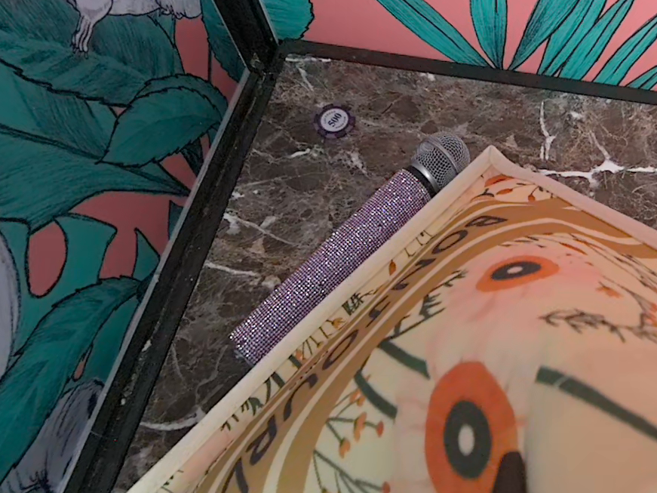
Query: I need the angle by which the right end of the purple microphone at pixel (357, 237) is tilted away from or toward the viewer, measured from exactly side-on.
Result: 8 degrees away from the viewer
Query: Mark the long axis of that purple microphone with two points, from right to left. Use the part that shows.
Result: (461, 138) and (234, 352)
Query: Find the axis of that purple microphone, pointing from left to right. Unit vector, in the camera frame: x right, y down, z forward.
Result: x=0.73, y=-0.68, z=0.08
